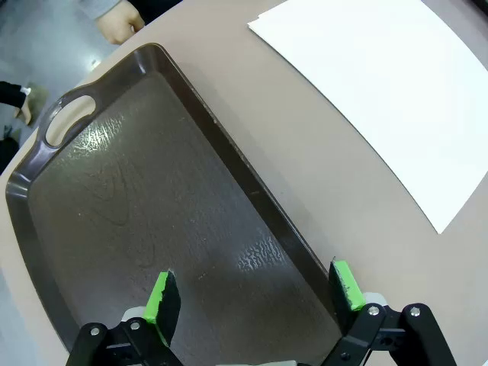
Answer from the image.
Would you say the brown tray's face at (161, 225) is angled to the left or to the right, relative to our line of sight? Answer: left
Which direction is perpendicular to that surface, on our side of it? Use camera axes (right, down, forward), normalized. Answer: (-0.15, -0.15, -0.98)
